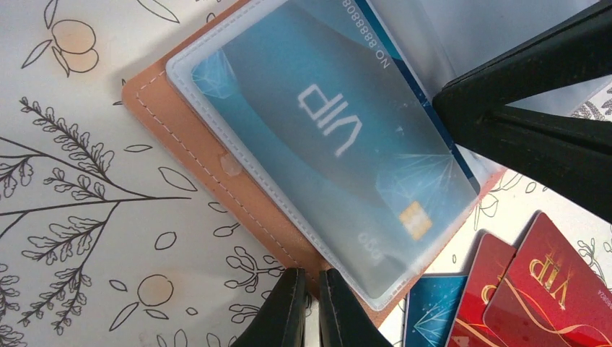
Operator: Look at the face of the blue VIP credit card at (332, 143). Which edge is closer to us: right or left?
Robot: left
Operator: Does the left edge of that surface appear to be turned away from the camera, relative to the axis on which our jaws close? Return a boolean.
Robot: false
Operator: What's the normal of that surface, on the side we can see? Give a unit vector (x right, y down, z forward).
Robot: (0.27, 0.06, -0.96)
